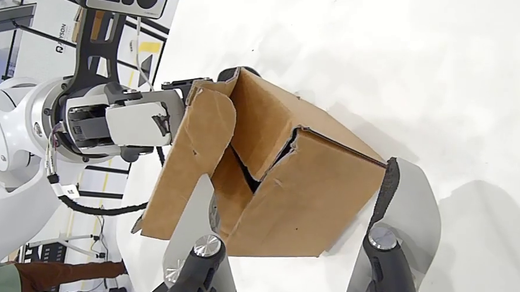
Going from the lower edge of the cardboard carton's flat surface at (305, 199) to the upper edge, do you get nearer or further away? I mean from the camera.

nearer

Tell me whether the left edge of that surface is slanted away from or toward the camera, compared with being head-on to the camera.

toward

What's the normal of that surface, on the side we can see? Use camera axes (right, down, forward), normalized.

x=0.25, y=0.53, z=-0.81

